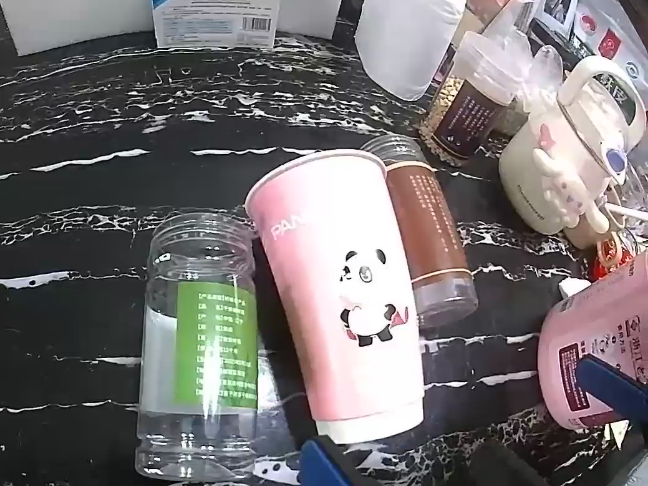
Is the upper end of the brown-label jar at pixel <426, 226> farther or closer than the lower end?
Farther
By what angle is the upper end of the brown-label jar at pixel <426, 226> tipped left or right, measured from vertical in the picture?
Left by 17°
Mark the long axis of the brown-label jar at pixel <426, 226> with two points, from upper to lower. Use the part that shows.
<391, 131> and <449, 324>
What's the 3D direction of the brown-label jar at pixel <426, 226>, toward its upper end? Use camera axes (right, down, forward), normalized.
[-0.17, -0.90, 0.40]
